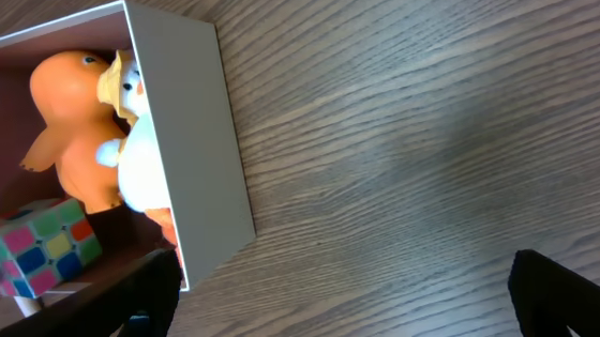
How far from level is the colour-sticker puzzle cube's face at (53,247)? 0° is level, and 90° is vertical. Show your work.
Normal (right, down, forward): [0.90, -0.16, -0.40]
Up: [-0.37, 0.22, -0.90]
Result: 90°.

